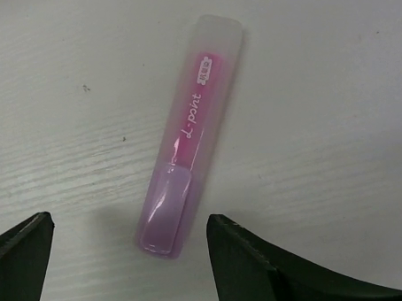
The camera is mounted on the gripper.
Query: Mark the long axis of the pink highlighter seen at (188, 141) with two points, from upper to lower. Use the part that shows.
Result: (223, 17) and (156, 255)
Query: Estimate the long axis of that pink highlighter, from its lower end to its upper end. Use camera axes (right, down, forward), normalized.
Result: (0.27, -0.96, 0.00)
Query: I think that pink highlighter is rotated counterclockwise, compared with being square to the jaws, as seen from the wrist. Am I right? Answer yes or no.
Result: no
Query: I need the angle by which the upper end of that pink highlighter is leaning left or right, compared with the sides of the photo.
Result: right by 16°
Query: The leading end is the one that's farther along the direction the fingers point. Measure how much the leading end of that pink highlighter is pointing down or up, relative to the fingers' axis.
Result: up by 48°
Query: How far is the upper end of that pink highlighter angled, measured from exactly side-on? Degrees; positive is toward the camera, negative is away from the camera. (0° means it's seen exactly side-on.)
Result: -1
